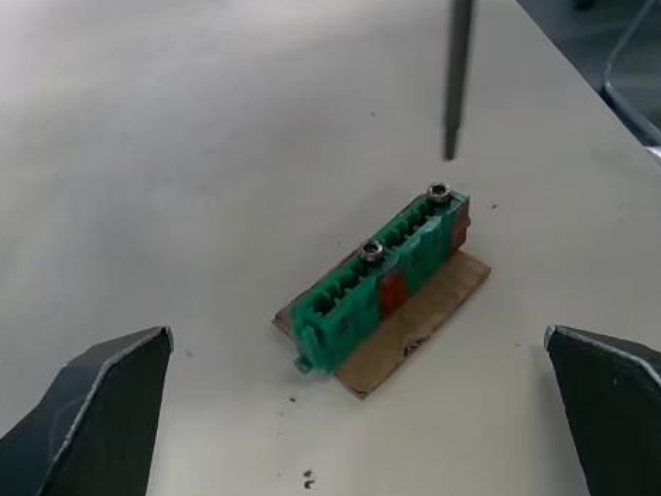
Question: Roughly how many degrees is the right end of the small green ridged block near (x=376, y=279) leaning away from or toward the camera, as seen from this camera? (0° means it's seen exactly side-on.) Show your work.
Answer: Ends: right (x=464, y=193); left (x=292, y=361)
Axis, left to right (right, down, forward): [0.66, -0.59, 0.47]
Result: Away by 30°

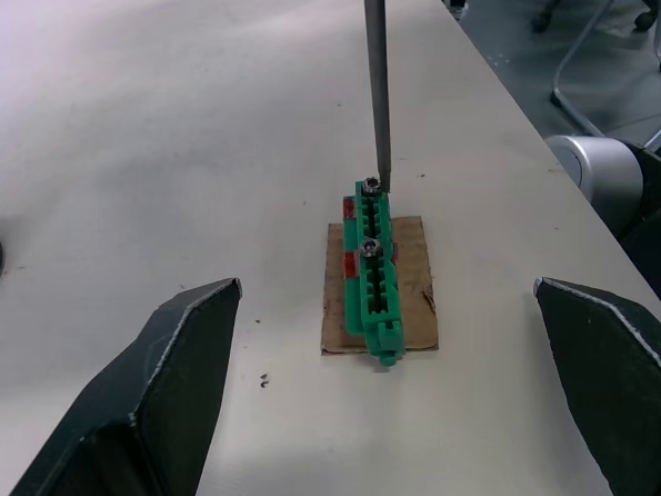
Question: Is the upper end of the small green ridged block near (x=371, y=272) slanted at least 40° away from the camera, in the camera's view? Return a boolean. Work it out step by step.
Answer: Ends: upper (x=364, y=179); lower (x=378, y=367)
Axis, lower to upper (right, down, forward): [-0.02, -0.85, 0.52]
Result: False

